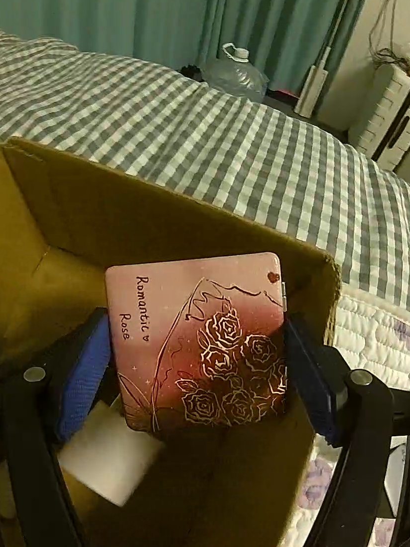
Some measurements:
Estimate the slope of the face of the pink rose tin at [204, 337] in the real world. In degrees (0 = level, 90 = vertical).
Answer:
26 degrees
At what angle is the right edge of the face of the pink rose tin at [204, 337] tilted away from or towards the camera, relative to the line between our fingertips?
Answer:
2 degrees away
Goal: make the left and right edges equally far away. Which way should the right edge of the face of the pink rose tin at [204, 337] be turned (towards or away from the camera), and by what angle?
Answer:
turn it 4 degrees towards the camera
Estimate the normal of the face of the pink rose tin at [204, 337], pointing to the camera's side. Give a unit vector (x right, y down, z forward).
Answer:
(0.07, -0.06, -1.00)
